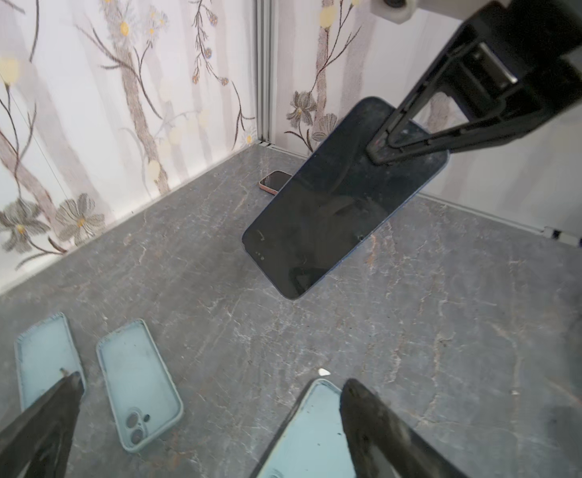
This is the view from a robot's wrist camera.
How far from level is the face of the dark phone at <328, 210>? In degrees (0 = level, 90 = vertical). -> 51 degrees.
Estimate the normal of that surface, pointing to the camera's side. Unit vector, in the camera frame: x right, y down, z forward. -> [-0.18, 0.02, -0.98]
